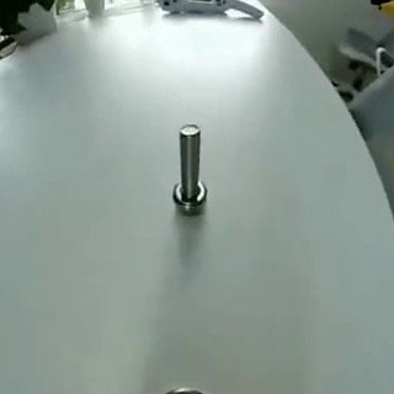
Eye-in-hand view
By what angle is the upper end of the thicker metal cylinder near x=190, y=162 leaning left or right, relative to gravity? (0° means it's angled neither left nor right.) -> 0°
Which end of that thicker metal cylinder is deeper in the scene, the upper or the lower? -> Lower
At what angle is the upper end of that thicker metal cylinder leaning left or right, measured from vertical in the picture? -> 0°
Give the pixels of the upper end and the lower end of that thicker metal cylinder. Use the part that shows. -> x=190, y=124 and x=190, y=201
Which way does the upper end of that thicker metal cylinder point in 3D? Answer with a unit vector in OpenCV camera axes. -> (0.03, -0.57, -0.82)
